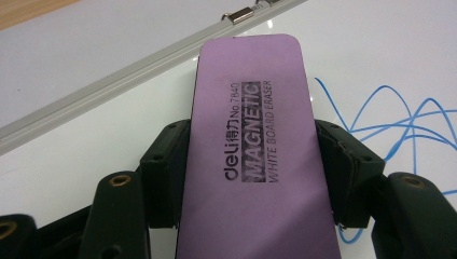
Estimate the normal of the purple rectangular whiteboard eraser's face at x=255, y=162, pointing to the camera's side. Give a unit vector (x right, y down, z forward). (-0.06, -0.44, -0.89)
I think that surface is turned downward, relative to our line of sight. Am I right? No
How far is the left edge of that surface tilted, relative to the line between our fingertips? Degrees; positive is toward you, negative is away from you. -3
